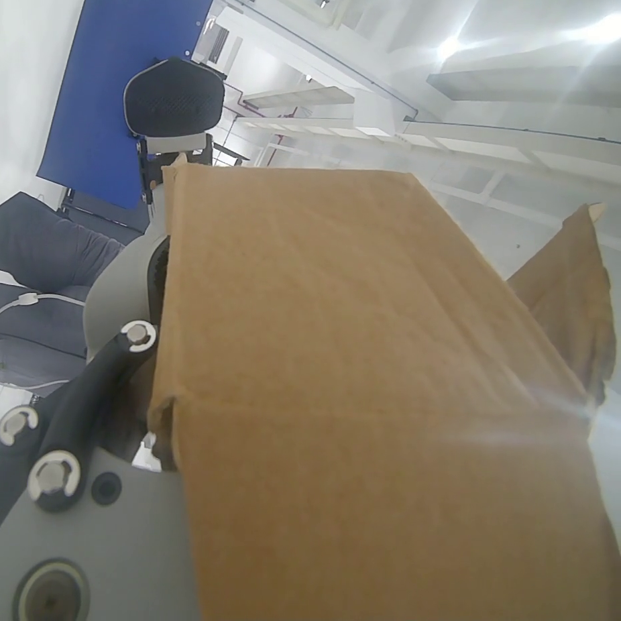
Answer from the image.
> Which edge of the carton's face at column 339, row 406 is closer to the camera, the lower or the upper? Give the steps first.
Normal (right, down, forward): [0.33, -0.53, -0.78]
Result: lower
